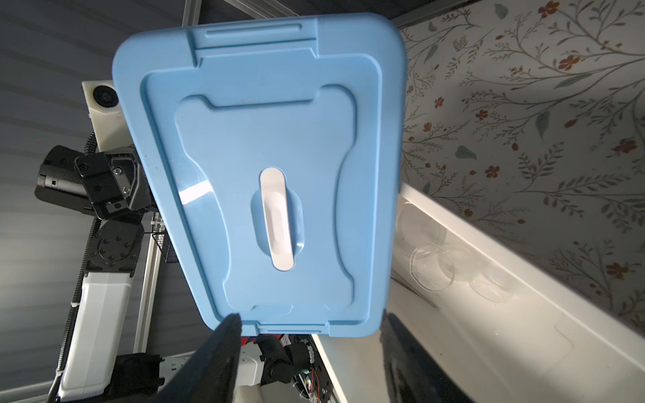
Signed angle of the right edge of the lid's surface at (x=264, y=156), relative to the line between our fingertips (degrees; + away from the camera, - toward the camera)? -4
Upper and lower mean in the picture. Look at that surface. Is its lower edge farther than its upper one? Yes
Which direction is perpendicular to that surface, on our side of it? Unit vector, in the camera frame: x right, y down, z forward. [-0.01, 0.44, -0.90]
